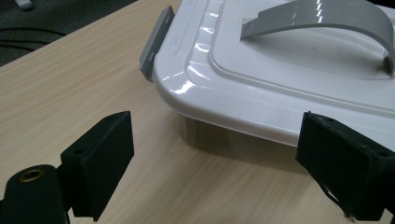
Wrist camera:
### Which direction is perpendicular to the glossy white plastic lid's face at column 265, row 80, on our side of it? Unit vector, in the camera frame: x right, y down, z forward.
(0.10, -0.45, -0.89)

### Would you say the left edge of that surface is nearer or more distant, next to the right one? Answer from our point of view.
nearer

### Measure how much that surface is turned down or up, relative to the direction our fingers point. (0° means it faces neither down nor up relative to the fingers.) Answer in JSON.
{"direction": "up", "degrees": 45}

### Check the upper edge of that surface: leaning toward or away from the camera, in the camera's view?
away

